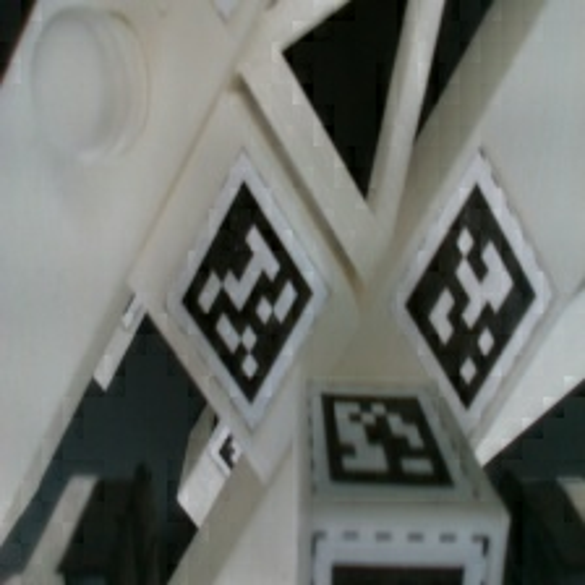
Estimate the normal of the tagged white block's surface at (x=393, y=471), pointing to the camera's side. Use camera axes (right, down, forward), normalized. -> x=0.00, y=-0.97, z=-0.26
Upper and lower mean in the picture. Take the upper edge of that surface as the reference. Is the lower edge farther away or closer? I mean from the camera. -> Closer
